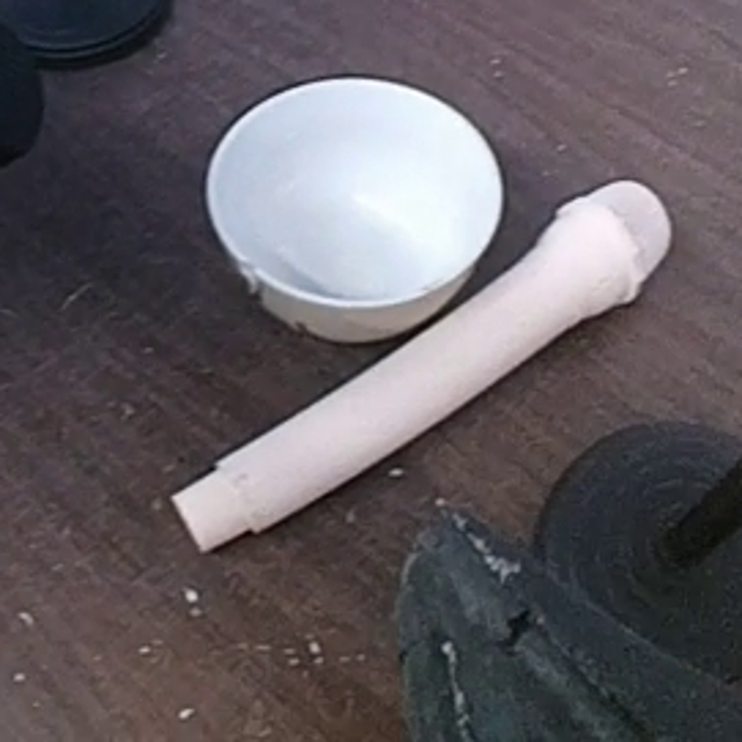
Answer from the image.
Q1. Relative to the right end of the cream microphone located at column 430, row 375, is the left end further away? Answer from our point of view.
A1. nope

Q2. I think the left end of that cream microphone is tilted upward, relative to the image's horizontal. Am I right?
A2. nope

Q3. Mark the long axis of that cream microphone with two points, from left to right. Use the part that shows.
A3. column 185, row 523 and column 660, row 202

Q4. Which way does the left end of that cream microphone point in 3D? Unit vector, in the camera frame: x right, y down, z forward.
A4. [-0.82, 0.51, -0.27]

